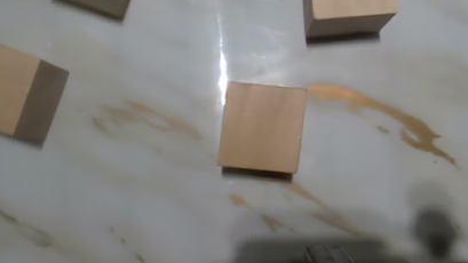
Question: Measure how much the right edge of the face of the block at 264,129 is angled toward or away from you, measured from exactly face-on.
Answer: 1° toward me

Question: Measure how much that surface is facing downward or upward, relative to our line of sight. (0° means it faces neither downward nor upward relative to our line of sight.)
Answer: 1° upward

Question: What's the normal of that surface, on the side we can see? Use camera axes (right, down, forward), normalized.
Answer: (-0.07, -0.02, -1.00)

